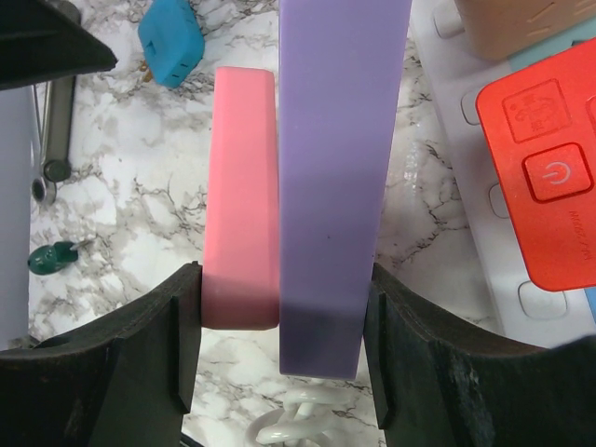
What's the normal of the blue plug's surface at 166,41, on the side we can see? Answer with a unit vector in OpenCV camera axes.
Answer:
[-0.56, 0.03, -0.82]
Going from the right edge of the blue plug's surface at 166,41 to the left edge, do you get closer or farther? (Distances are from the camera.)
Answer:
farther
